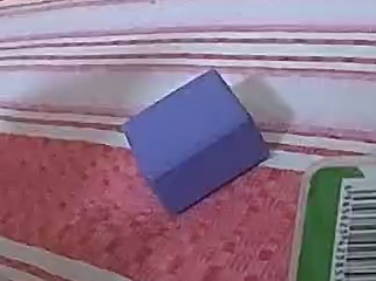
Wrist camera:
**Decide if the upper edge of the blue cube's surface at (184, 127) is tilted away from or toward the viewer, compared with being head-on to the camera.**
away

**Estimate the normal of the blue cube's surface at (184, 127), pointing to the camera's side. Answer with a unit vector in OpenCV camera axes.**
x=-0.44, y=-0.70, z=-0.56

